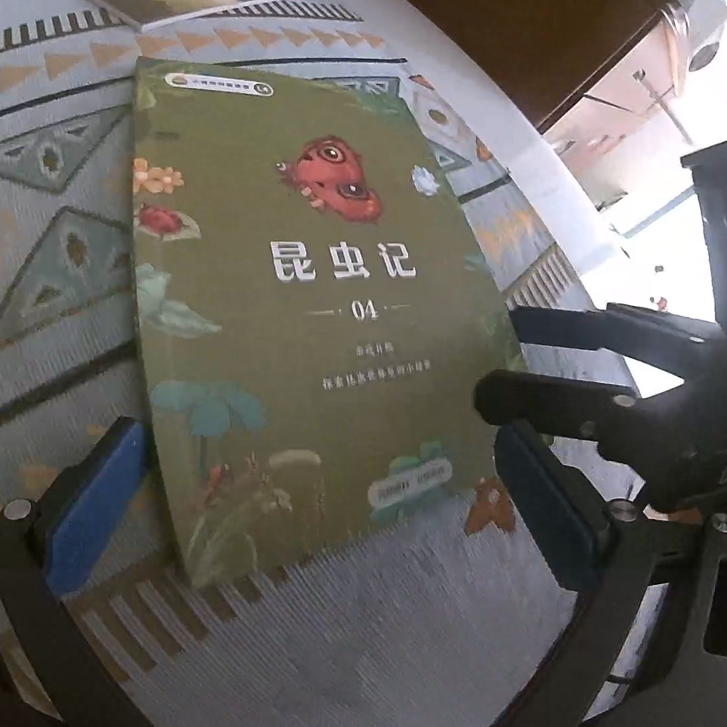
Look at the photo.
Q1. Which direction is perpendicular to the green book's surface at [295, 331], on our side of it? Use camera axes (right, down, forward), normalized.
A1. x=0.50, y=-0.29, z=-0.82

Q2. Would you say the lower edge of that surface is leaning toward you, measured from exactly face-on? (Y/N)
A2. Y

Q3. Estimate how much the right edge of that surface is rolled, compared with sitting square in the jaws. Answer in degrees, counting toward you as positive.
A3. -23

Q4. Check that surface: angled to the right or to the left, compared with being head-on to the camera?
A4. to the right

